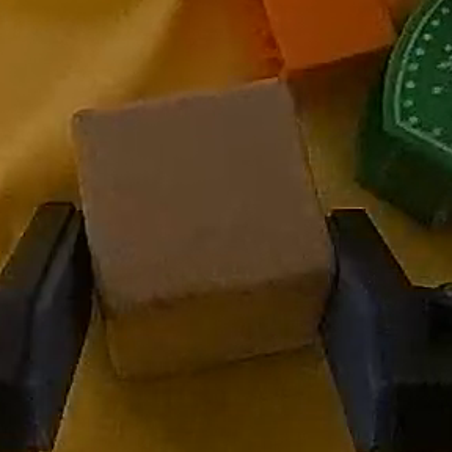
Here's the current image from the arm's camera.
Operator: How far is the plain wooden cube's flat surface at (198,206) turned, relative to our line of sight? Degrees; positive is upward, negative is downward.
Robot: 26
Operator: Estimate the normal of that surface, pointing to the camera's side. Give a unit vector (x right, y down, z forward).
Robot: (-0.03, -0.42, -0.91)
